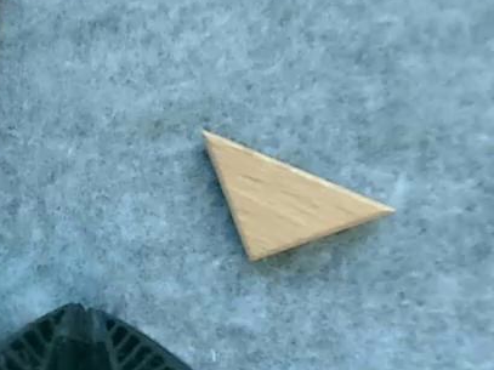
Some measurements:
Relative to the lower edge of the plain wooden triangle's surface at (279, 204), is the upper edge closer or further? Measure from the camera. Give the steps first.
Normal (right, down, forward): [0.00, -0.20, -0.98]
Result: further
